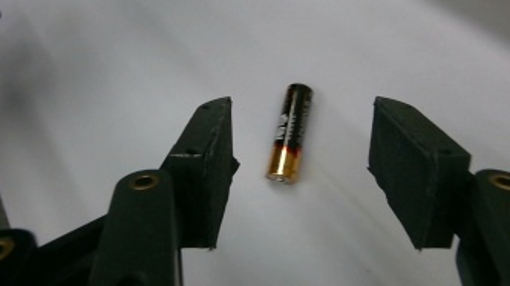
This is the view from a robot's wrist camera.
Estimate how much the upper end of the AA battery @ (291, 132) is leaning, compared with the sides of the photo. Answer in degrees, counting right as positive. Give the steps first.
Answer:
Ends: upper (301, 84); lower (281, 182)
Result: 12
